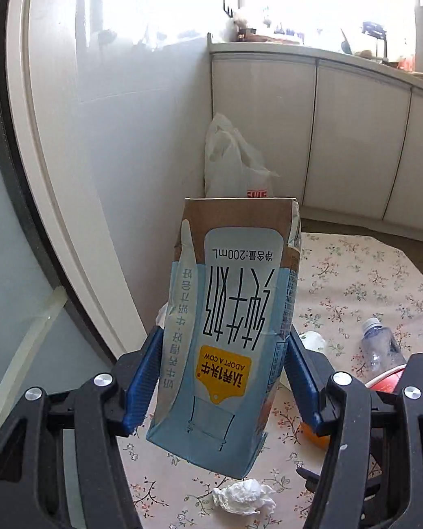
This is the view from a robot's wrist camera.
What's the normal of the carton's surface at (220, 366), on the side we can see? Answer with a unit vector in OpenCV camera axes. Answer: x=-0.46, y=-0.23, z=-0.86
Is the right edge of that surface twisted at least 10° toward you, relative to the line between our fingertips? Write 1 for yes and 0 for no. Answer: 1
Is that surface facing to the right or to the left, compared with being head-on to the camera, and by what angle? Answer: to the left by 26°
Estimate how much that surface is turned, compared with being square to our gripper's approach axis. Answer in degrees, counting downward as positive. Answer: -29
